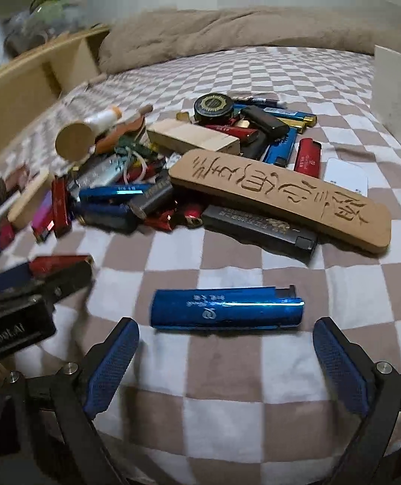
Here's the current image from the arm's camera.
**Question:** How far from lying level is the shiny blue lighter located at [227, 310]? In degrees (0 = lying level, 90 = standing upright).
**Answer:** 1 deg

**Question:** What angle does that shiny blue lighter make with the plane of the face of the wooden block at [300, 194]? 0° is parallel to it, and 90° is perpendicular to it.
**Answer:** 5 deg

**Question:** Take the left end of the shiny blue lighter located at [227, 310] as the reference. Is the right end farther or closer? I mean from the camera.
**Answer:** Closer

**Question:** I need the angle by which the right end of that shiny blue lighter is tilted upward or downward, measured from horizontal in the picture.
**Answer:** 0 deg

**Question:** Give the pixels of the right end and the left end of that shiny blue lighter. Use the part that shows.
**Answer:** [303, 308] and [150, 309]

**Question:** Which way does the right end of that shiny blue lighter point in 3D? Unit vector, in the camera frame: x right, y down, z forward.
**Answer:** [0.96, -0.06, -0.27]

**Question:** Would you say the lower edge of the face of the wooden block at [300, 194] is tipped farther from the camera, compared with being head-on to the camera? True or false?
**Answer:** False

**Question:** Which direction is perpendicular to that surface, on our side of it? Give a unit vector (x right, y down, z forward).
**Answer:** [-0.17, -0.56, -0.81]

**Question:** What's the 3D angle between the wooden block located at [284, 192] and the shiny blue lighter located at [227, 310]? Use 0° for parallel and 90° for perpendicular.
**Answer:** 26 deg

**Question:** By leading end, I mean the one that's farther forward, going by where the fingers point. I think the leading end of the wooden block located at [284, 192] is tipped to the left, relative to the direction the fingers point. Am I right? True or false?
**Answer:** True

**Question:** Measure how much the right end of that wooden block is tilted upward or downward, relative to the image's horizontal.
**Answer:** 18 deg down

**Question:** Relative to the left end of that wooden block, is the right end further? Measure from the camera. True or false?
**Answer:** False

